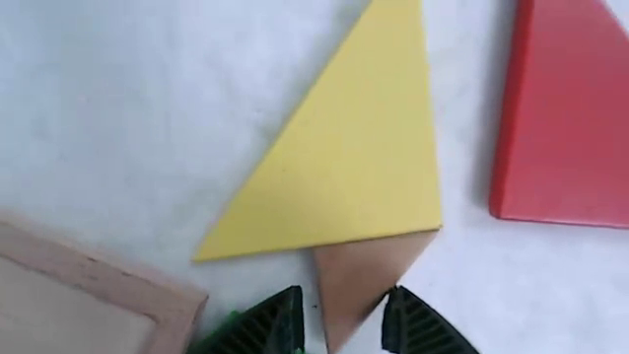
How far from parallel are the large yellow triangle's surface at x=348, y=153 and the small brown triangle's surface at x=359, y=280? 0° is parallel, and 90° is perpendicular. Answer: 2°
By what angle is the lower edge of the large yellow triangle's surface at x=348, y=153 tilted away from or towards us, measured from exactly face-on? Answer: away from us by 2°
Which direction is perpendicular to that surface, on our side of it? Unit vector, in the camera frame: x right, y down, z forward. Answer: x=-0.08, y=0.09, z=-0.99
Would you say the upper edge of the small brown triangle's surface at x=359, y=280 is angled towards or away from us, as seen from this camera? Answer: towards us
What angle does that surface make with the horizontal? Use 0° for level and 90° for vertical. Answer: 1°
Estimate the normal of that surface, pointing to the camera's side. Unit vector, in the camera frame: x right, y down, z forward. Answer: x=-0.05, y=0.10, z=-0.99
